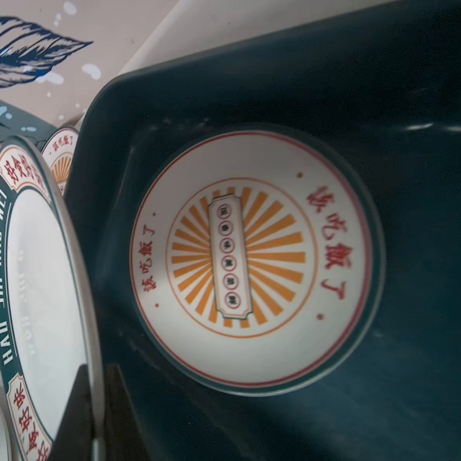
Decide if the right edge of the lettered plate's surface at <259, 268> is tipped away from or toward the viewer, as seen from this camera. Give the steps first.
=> Normal (right, down, forward): x=-0.34, y=-0.12, z=-0.93
Result: Toward the viewer
